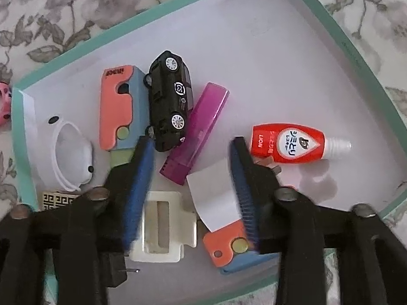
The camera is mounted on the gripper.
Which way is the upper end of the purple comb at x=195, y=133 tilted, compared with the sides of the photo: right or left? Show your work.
Ends: upper x=219, y=85; lower x=171, y=180
Result: right
